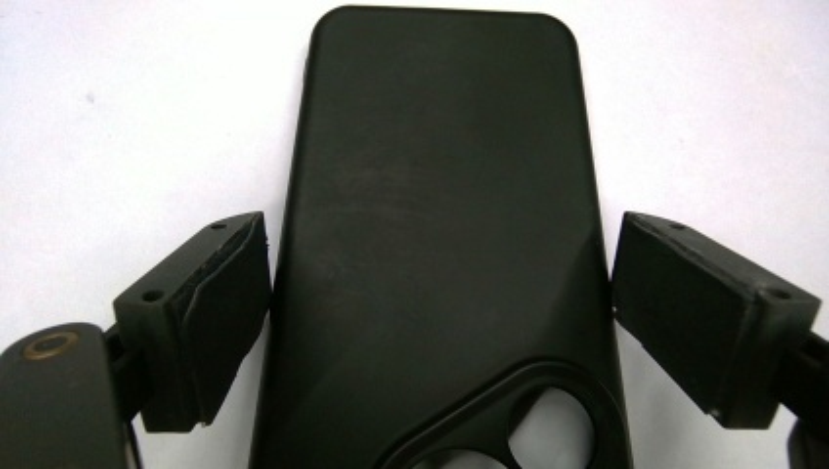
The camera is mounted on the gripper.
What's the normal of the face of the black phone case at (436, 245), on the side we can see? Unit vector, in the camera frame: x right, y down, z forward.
(0.04, -0.33, -0.94)

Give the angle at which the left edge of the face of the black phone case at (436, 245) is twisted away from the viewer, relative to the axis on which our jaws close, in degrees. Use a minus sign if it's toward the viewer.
-2

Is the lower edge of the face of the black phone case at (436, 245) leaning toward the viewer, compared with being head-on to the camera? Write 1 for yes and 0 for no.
1

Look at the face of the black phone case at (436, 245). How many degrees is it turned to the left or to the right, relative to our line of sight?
5° right.

